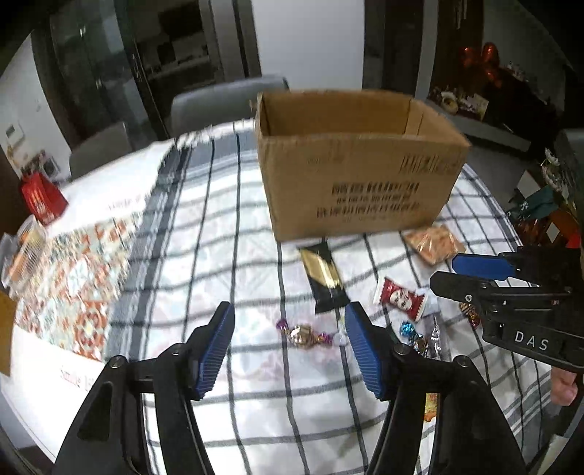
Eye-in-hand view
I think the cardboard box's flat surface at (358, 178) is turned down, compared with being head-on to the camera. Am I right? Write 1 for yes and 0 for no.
1
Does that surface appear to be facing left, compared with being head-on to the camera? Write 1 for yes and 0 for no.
0
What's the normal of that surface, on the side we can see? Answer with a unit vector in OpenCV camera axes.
[0.08, 0.81, -0.58]
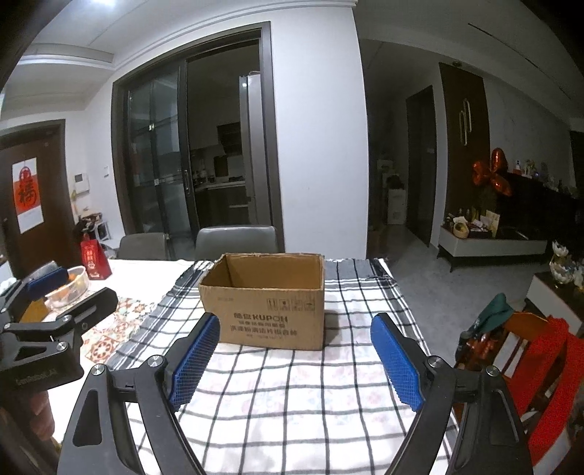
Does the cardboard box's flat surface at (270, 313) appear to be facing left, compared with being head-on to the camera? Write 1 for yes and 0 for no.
1
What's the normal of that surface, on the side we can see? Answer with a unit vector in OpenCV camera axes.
[-0.13, 0.36, -0.92]
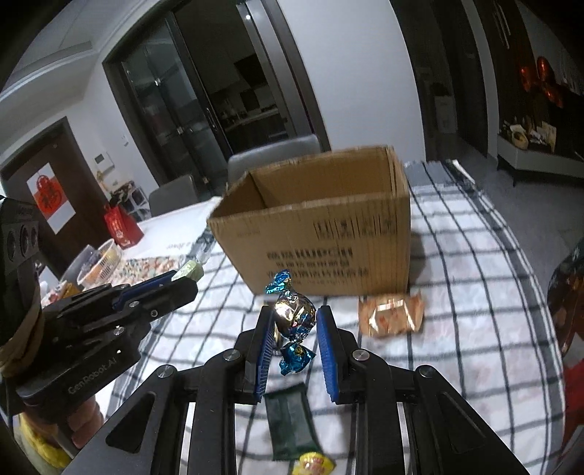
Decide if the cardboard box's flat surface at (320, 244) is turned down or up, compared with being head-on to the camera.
down
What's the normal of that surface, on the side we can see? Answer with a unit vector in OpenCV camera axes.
[-0.25, 0.66, -0.71]
